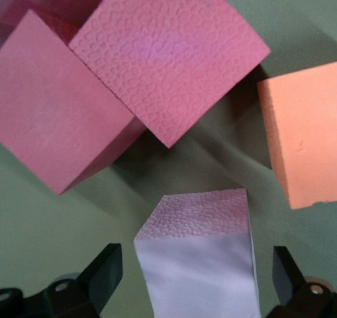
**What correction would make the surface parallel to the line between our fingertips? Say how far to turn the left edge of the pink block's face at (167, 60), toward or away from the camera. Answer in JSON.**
{"turn": "toward", "degrees": 5}

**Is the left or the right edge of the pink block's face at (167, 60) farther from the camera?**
the left edge

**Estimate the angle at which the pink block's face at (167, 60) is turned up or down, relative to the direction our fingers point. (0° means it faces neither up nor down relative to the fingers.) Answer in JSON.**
{"direction": "down", "degrees": 11}

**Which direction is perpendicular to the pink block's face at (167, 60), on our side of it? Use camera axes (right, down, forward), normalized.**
x=-0.24, y=0.27, z=-0.93

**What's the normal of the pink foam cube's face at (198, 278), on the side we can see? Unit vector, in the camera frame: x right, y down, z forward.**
x=-0.26, y=0.25, z=-0.93

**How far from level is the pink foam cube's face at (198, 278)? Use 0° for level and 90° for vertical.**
0 deg

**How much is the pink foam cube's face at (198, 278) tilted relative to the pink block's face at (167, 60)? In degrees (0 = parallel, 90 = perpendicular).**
1 deg

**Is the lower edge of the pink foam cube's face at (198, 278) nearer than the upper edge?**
no

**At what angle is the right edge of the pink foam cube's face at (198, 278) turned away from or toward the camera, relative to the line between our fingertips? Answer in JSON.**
{"direction": "toward", "degrees": 5}

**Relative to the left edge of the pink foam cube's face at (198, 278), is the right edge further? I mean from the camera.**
no

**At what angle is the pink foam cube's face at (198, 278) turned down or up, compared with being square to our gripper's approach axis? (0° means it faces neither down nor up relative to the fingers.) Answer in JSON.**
{"direction": "down", "degrees": 10}

